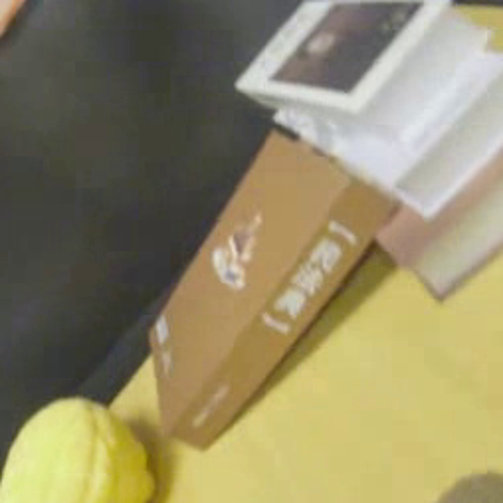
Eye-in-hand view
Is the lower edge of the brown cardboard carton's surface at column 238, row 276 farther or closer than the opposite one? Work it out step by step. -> Normal (right, down, forward): x=-0.83, y=-0.43, z=-0.36
Result: closer
